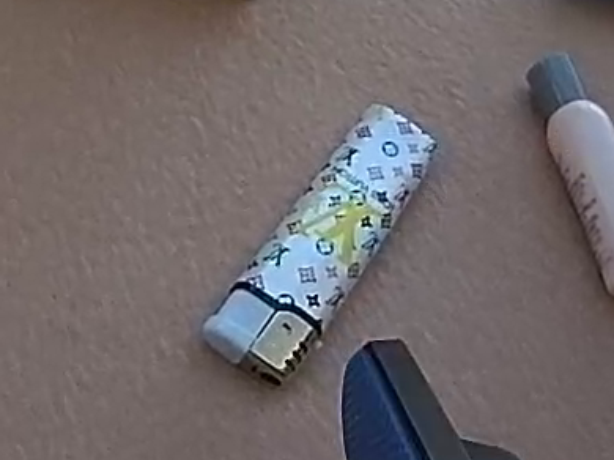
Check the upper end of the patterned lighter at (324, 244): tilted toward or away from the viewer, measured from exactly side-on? away
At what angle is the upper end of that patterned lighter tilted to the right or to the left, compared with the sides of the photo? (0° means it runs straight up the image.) 34° right
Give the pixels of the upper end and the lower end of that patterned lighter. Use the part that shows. (406, 118) and (238, 368)
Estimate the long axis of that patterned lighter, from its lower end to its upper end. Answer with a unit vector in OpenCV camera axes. x=0.48, y=-0.70, z=0.53
